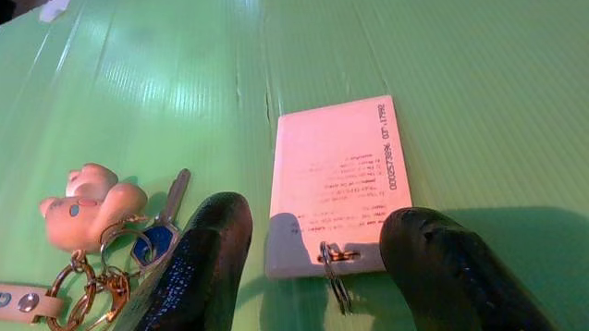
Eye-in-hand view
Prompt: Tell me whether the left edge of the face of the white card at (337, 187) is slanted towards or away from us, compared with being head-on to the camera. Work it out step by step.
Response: Normal (right, down, forward): [-0.28, -0.61, -0.74]
Result: Away from us

